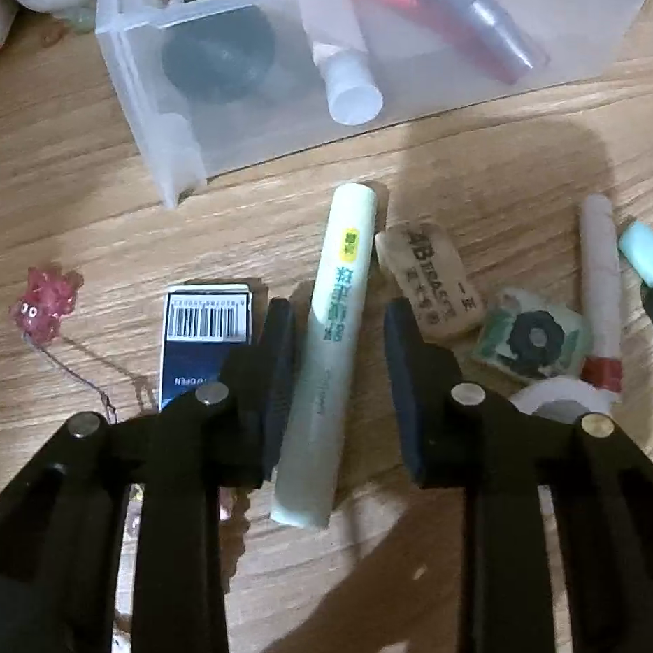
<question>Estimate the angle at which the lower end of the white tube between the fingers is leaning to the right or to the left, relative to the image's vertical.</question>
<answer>Left by 10°.</answer>
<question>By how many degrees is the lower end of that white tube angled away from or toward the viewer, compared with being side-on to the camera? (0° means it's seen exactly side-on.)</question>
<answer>Toward by 16°.</answer>
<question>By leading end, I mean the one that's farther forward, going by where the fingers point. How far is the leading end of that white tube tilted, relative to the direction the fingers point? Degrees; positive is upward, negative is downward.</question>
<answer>40</answer>
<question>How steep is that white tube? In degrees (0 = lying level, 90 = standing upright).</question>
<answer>1°.</answer>
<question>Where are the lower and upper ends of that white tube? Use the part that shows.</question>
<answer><298, 527> and <357, 183></answer>
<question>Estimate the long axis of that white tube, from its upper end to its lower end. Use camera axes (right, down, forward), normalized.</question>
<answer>x=-0.16, y=0.94, z=-0.30</answer>
